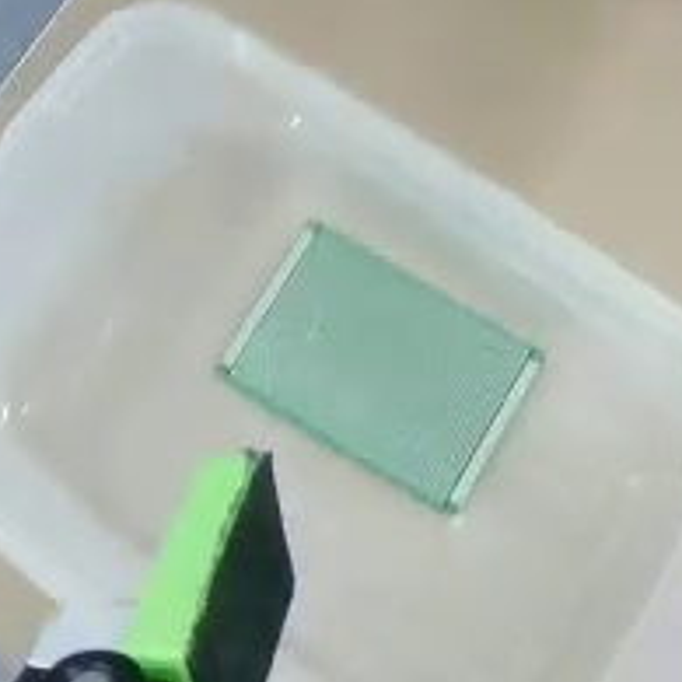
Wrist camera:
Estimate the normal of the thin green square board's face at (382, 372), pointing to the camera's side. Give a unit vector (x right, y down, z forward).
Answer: (-0.07, -0.14, -0.99)
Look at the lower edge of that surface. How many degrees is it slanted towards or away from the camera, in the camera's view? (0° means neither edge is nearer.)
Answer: Towards by 7 deg
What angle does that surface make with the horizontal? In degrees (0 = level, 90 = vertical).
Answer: 1 deg
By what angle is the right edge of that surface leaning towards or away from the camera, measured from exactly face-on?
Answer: Towards by 2 deg
